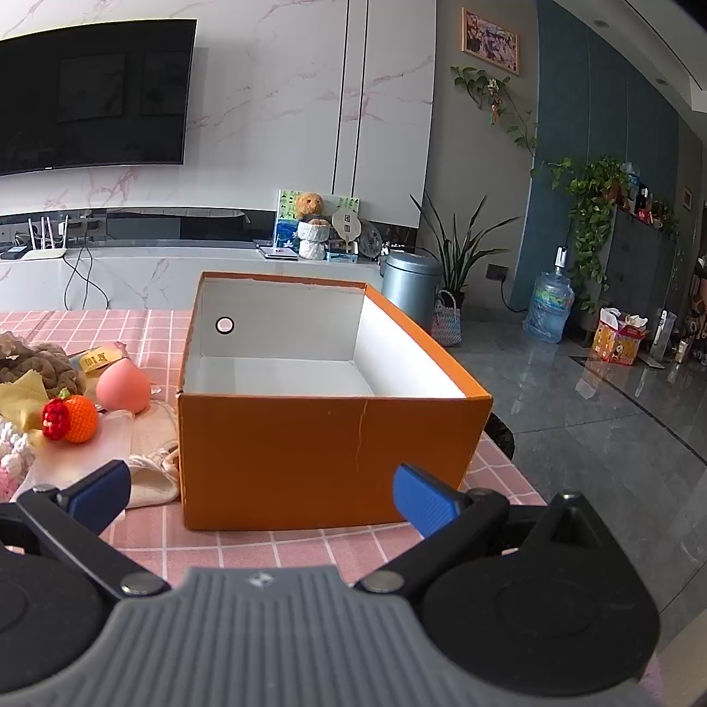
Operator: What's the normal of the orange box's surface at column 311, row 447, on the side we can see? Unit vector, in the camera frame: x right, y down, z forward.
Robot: (0.28, 0.41, -0.87)
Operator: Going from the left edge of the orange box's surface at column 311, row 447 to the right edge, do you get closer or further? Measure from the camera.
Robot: further
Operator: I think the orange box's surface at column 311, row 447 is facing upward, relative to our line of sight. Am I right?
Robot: no
